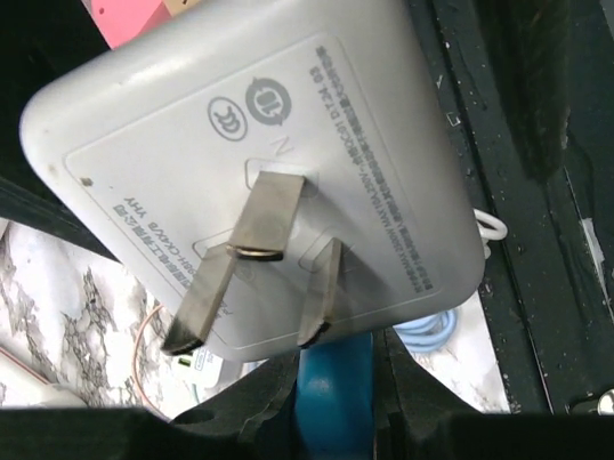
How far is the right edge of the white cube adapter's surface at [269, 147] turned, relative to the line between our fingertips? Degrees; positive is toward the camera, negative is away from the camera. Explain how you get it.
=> Normal (right, down, forward): [-0.11, 0.55, -0.83]
Line between the fingertips: [0.99, -0.01, -0.14]
Result: 0
